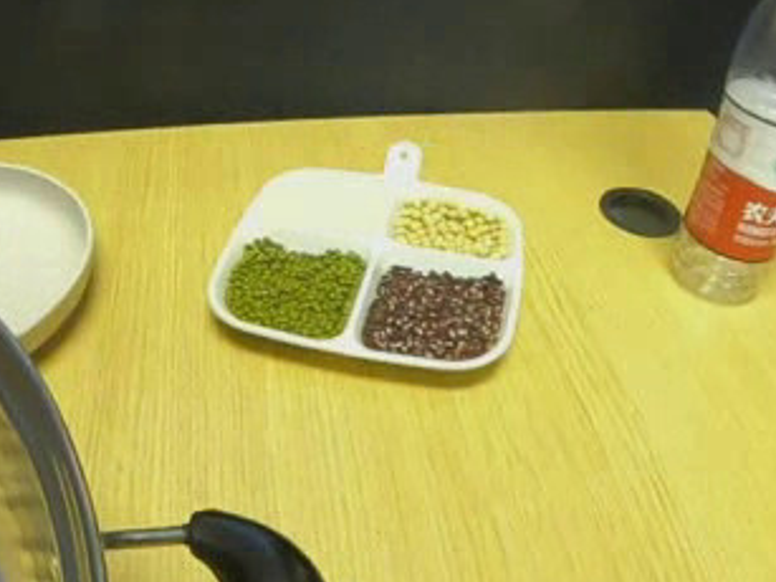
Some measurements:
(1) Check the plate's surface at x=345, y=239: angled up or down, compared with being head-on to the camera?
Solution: up
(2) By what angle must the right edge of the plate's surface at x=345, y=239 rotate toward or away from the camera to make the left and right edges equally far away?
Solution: turn it toward the camera by 1 degree
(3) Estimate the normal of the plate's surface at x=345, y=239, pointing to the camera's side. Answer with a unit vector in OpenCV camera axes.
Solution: x=0.06, y=-0.72, z=-0.69
